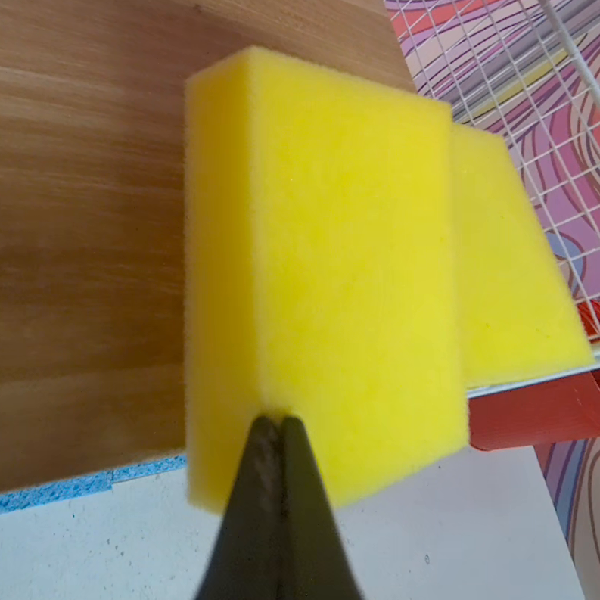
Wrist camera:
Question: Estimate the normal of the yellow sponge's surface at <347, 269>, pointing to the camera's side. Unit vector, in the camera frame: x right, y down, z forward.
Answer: (0.61, 0.05, -0.79)

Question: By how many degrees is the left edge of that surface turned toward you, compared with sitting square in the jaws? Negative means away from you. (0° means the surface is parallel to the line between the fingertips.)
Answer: 34

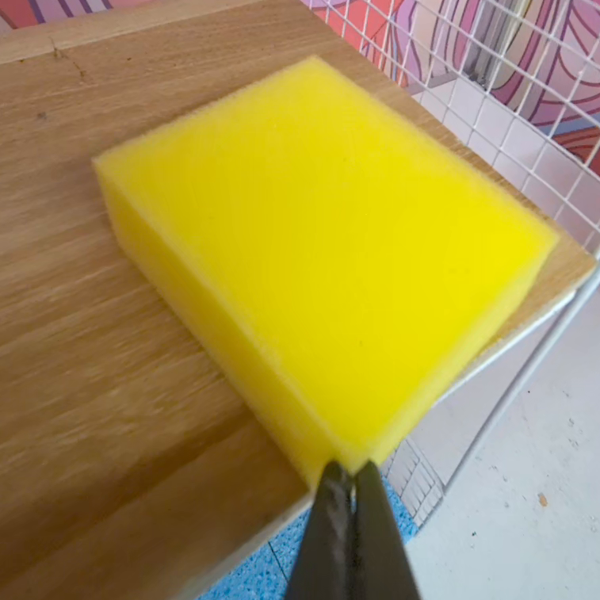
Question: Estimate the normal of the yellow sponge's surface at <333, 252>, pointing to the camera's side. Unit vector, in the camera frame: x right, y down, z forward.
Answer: (0.04, -0.55, -0.84)

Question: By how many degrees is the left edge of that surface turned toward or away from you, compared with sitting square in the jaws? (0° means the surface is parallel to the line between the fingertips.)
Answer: toward me by 6°

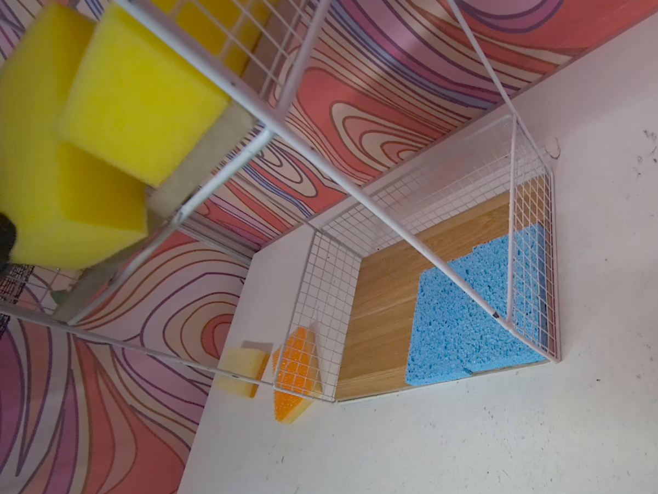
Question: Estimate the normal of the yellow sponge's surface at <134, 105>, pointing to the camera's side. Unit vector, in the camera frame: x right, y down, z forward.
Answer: (-0.25, 0.80, -0.55)

